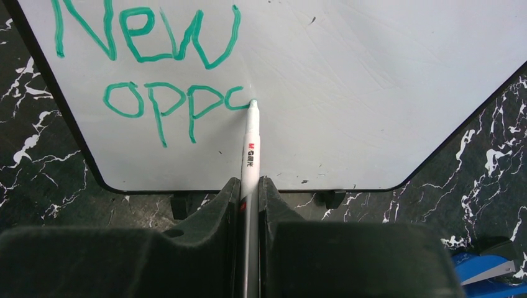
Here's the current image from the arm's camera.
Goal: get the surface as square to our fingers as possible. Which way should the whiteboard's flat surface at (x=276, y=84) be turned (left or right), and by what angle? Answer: turn it left by 5°
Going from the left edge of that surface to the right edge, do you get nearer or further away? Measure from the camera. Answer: further away
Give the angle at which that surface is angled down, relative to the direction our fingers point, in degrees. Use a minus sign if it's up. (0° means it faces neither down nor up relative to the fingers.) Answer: 1
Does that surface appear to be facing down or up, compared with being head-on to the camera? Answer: down
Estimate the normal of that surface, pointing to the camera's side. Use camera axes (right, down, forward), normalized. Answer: (0.11, 0.76, -0.64)
